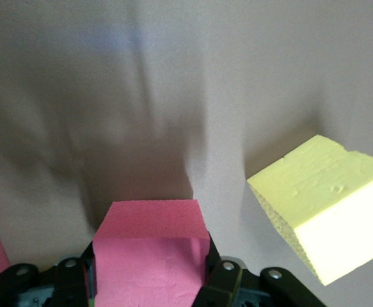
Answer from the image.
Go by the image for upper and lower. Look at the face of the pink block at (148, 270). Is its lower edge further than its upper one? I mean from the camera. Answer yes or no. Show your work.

Normal (right, down, forward): (0.11, 0.08, -0.99)
Result: Yes

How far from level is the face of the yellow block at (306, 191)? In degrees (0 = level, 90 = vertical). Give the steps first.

Normal (right, down, forward): (-0.50, -0.74, -0.44)
Up: (0.22, 0.36, -0.91)
Result: 89°

